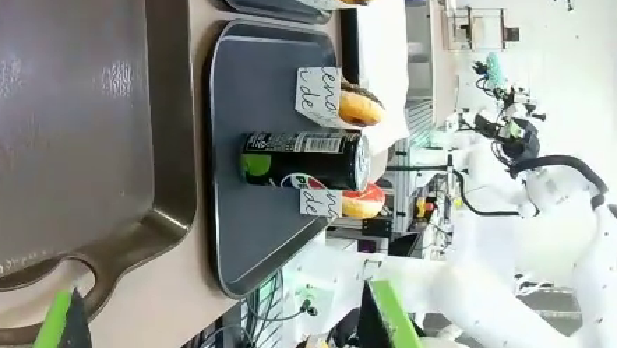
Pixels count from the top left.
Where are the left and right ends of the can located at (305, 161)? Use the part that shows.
(242, 160) and (369, 162)
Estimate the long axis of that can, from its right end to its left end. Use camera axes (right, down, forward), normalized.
x=-0.94, y=-0.03, z=0.33
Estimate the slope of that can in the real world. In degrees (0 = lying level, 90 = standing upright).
87 degrees
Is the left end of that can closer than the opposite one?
no
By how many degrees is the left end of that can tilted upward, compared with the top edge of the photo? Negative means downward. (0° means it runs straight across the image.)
1
